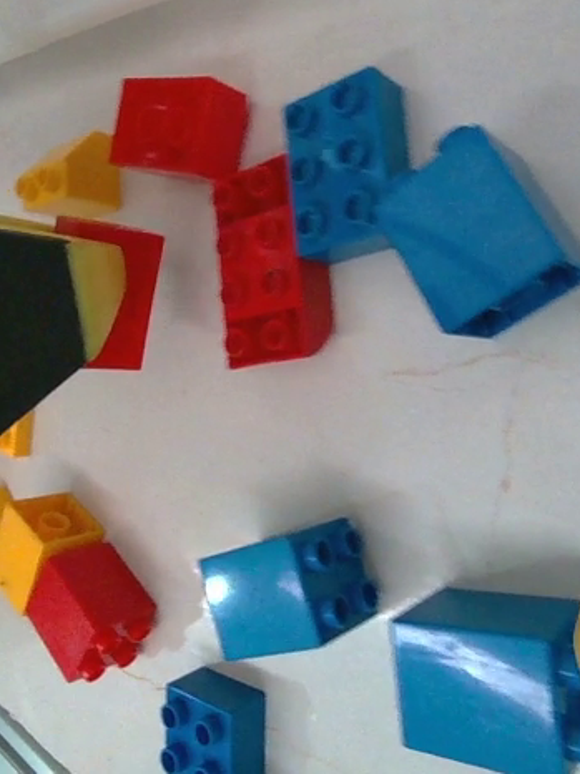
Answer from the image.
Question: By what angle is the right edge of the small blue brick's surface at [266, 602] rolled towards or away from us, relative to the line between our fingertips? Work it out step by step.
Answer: Normal (right, down, forward): [-0.59, 0.03, -0.81]
Line between the fingertips: [1.00, 0.00, 0.06]
Result: 39 degrees towards.

